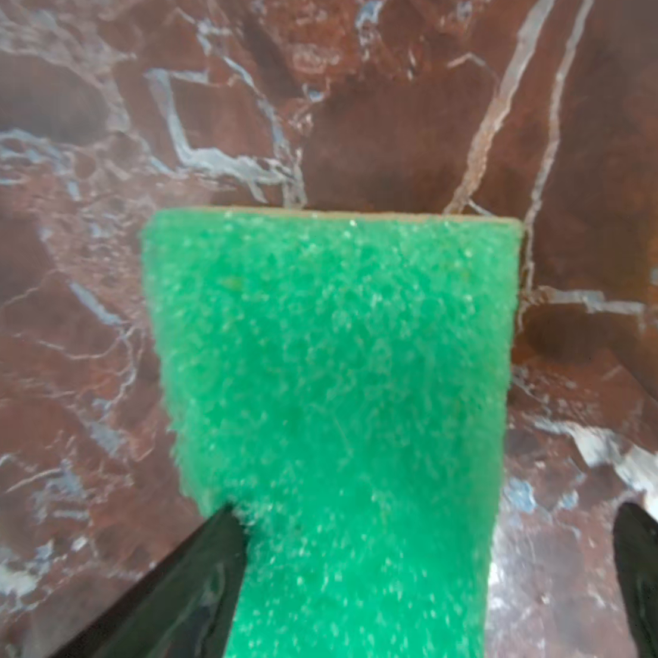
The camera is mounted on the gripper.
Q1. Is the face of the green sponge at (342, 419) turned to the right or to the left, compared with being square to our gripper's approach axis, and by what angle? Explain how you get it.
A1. Normal (right, down, forward): (-0.23, 0.32, -0.92)
Fingers: (0.20, -0.51, 0.84)
Result: left by 1°

